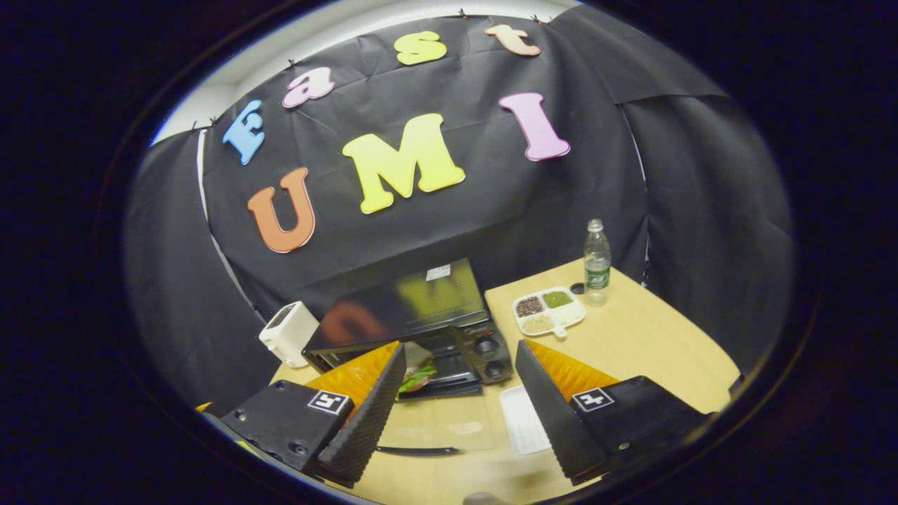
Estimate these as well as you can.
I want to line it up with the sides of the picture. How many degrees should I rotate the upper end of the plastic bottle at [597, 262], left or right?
0 deg
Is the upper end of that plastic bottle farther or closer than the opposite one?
closer
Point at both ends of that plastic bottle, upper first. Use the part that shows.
[594, 219] and [595, 305]
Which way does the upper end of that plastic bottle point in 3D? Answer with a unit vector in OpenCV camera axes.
x=-0.21, y=-0.95, z=-0.22
